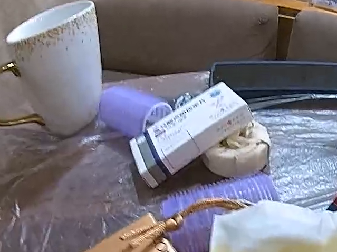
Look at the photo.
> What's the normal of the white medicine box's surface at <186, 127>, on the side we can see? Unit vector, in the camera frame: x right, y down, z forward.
[-0.44, -0.72, -0.54]
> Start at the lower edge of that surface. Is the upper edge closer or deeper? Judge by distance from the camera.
Deeper.
